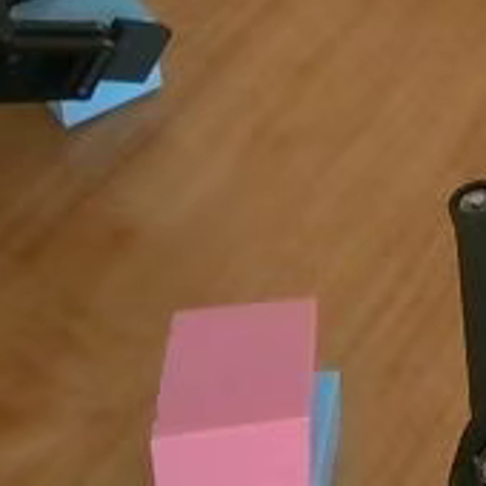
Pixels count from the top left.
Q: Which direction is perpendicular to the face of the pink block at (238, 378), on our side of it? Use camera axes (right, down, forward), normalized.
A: (-0.09, -0.64, -0.77)
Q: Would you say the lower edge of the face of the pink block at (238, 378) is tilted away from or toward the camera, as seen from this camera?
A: Toward
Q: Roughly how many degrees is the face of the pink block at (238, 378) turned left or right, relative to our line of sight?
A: 7 degrees left
